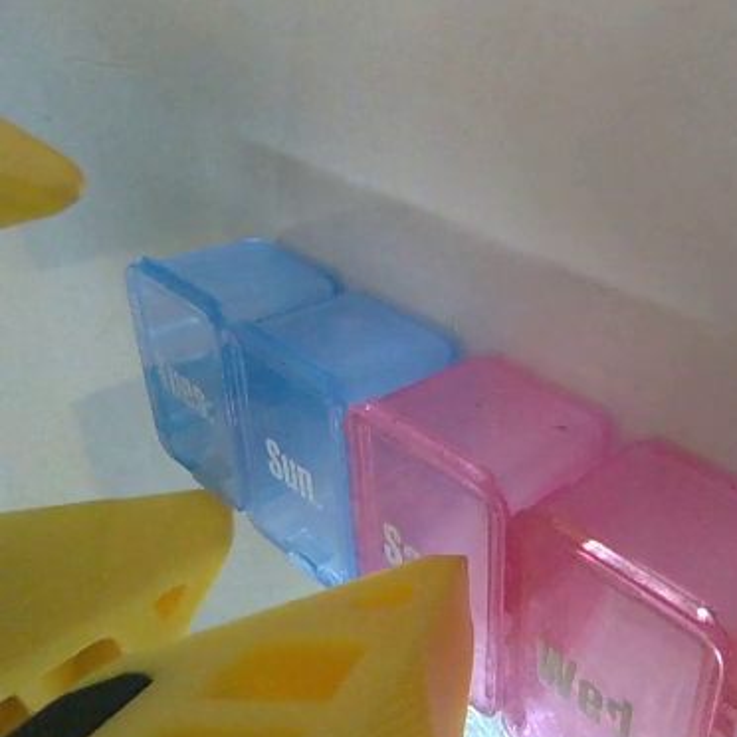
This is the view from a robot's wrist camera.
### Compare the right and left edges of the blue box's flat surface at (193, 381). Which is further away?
the left edge

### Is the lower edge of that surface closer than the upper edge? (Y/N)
N

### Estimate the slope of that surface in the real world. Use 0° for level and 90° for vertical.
2°

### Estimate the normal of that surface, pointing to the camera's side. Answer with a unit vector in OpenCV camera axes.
x=-0.79, y=0.33, z=-0.52

